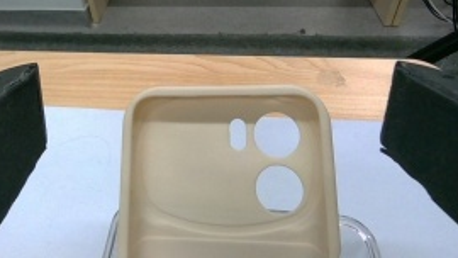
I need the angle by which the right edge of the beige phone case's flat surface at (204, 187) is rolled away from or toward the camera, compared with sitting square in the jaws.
5 degrees toward
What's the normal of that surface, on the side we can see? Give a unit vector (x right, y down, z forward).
(0.05, -0.07, -1.00)
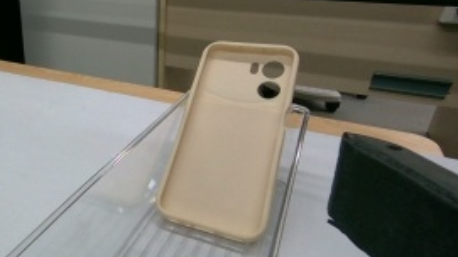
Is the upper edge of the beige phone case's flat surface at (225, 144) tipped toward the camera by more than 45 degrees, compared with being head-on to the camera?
no
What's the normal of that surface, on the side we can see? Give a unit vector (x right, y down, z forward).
(-0.03, -0.50, -0.86)
